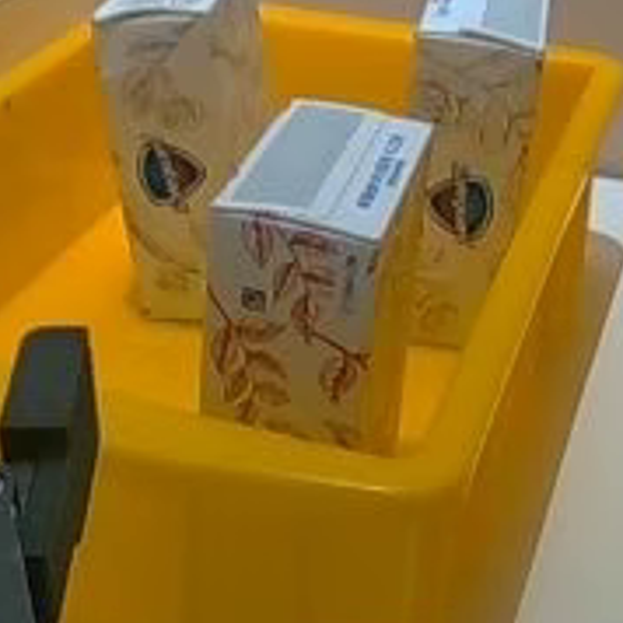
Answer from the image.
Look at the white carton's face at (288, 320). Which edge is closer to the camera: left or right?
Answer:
The right edge
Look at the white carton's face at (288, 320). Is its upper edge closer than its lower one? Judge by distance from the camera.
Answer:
Yes
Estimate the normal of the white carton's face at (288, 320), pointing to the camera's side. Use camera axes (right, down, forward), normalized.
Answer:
x=-0.31, y=0.50, z=-0.81
